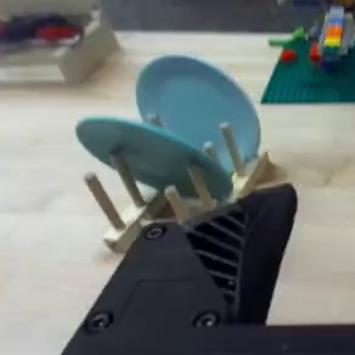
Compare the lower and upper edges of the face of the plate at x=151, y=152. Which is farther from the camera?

Lower.

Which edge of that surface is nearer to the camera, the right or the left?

Right.

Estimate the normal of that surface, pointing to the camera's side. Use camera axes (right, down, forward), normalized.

[-0.39, 0.85, -0.35]

